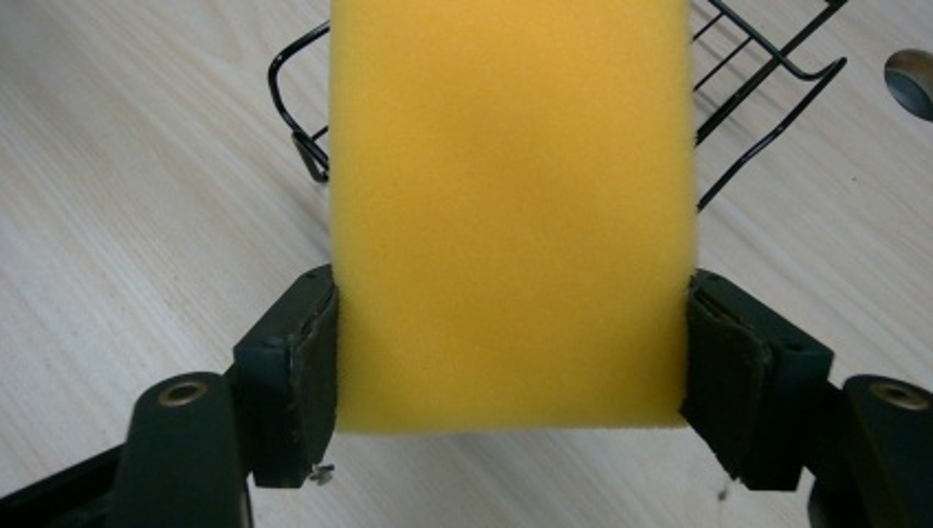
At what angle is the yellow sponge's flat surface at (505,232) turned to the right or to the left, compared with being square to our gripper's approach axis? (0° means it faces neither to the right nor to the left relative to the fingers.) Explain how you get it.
Normal (right, down, forward): x=-0.02, y=0.03, z=-1.00
Fingers: x=-0.01, y=-0.31, z=0.95
Result: to the left by 1°
